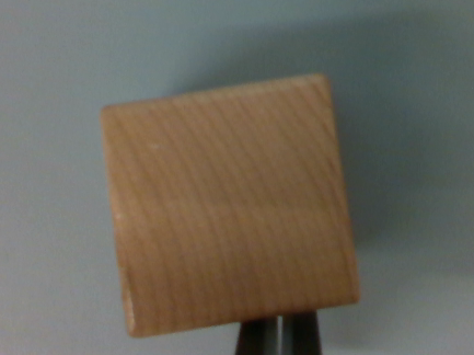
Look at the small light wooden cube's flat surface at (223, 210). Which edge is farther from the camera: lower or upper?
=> lower
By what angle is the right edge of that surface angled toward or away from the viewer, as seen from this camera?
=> 7 deg toward
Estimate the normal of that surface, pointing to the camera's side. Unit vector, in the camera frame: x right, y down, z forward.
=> x=-0.10, y=0.09, z=-0.99
